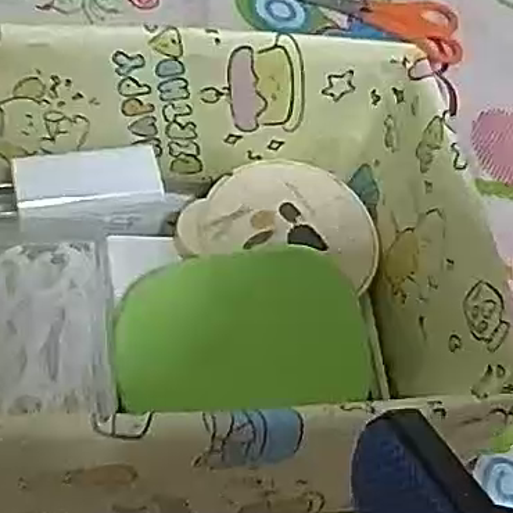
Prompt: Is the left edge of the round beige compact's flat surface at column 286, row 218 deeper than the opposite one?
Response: No

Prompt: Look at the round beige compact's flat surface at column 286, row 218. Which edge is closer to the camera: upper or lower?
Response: Lower

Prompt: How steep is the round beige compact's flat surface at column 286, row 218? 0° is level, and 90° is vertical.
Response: 2 degrees

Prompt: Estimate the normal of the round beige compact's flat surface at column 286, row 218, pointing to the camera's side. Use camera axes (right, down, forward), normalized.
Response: x=0.23, y=-0.50, z=-0.83

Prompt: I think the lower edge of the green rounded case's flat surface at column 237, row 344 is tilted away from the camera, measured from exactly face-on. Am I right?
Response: No

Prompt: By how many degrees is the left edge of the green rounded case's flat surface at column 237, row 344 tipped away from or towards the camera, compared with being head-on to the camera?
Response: Towards by 7 degrees

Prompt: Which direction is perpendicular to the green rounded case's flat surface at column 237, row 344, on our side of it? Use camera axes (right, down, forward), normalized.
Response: x=0.13, y=-0.43, z=-0.89

